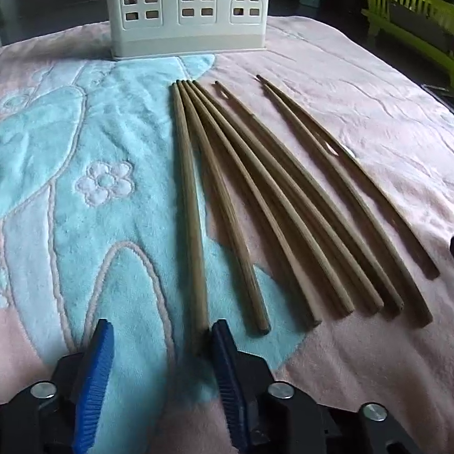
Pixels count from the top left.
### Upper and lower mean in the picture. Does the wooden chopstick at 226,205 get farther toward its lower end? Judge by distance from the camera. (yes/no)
No

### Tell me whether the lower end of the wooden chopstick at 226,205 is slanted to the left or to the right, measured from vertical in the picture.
Right

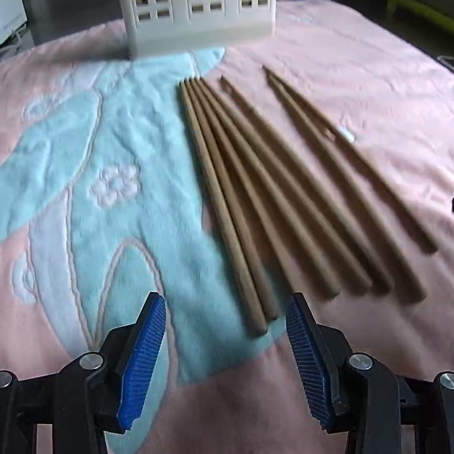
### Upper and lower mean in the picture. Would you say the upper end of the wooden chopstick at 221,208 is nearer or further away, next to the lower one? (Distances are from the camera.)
Further away

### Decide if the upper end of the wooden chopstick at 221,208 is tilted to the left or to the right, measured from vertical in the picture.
Left

